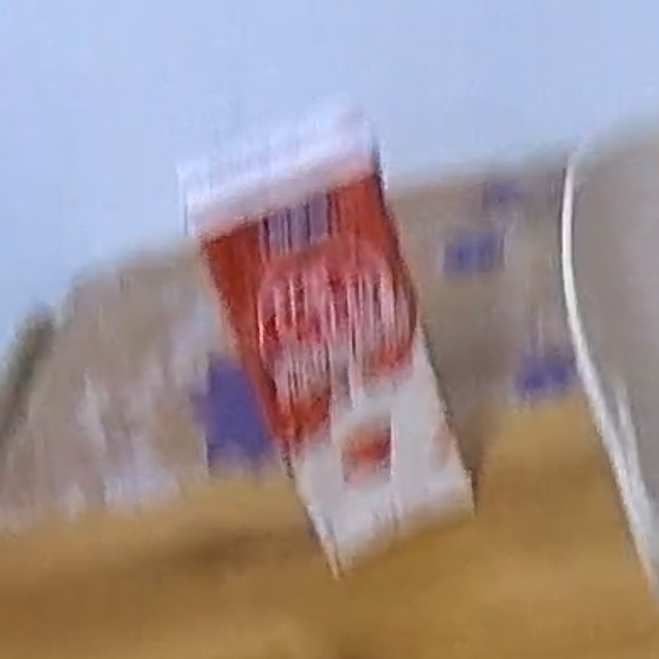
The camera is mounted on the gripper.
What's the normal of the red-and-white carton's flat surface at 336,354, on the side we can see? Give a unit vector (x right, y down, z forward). (0.24, 0.46, -0.86)
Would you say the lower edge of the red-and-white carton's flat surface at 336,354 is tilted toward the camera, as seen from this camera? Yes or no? no
